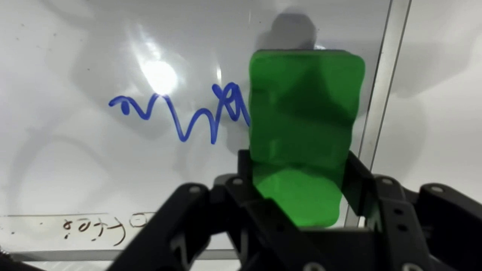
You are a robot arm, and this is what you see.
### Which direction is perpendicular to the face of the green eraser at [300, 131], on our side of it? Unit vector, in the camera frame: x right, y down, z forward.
(-0.03, 0.32, -0.95)

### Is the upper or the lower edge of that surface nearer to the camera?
upper

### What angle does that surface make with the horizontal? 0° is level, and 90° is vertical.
8°

